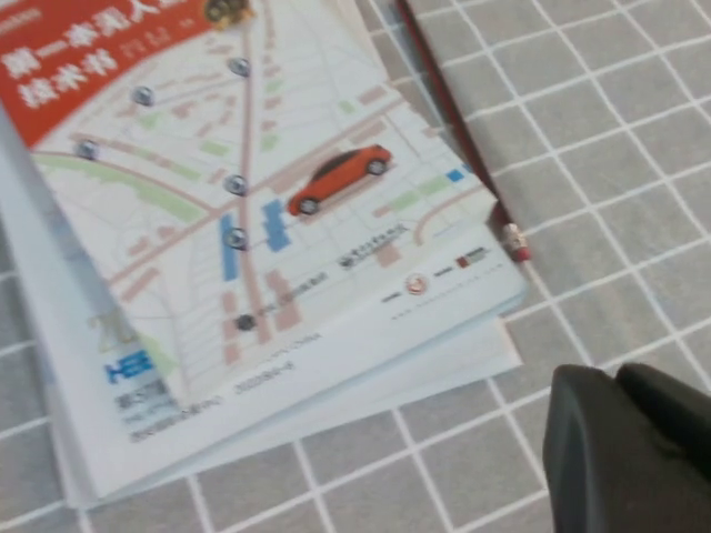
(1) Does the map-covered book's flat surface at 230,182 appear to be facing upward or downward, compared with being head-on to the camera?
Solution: Upward
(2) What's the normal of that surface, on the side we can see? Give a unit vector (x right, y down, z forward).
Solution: [0.01, -0.42, -0.91]
